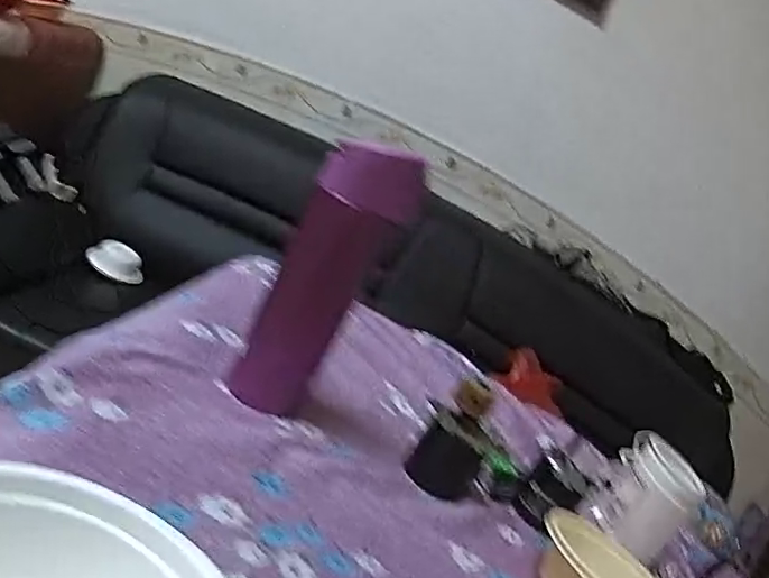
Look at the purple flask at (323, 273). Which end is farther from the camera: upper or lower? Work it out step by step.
Ends: upper (392, 142); lower (251, 407)
Axis, lower to upper (right, down, forward): [0.50, -0.84, -0.23]
Result: lower
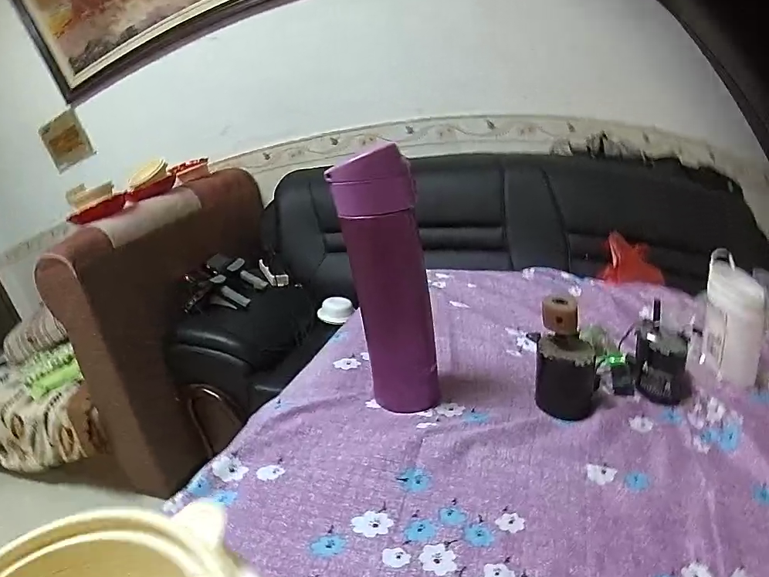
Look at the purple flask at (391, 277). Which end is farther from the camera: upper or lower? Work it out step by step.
Ends: upper (362, 144); lower (405, 413)
Axis, lower to upper (right, down, forward): [-0.11, -0.93, -0.35]
Result: lower
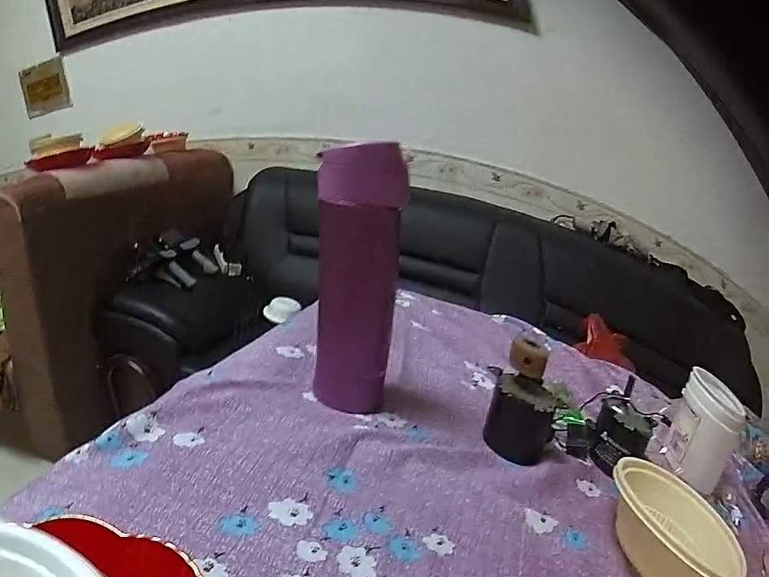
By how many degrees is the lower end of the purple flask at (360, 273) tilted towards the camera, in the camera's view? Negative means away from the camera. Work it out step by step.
Ends: lower (347, 411); upper (360, 137)
Axis, upper to lower (right, down, forward): [-0.13, 0.95, 0.29]
Result: -17
